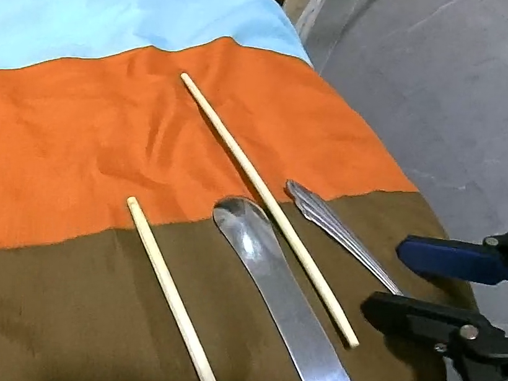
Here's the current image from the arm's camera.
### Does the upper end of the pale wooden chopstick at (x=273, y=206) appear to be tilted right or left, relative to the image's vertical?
Left.

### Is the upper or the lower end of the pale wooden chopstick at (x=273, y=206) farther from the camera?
The upper end.

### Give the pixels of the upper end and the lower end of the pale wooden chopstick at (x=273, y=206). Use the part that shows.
(x=181, y=73) and (x=354, y=347)

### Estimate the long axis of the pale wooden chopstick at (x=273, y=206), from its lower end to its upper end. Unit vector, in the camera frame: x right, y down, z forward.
x=-0.45, y=-0.73, z=0.52

